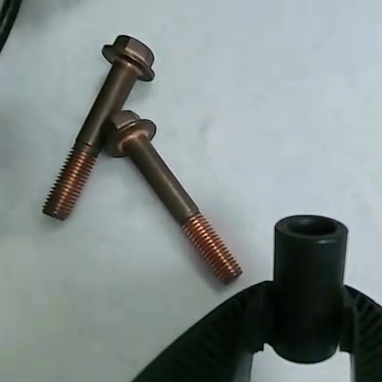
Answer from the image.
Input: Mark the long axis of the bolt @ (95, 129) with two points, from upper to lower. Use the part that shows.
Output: (139, 41) and (52, 217)
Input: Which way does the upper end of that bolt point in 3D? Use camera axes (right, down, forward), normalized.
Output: x=0.40, y=-0.91, z=0.11
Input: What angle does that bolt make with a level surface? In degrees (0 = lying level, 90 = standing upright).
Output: 6°
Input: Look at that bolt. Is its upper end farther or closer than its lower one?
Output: farther
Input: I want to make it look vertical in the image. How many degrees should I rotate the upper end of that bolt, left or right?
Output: turn it left by 26°
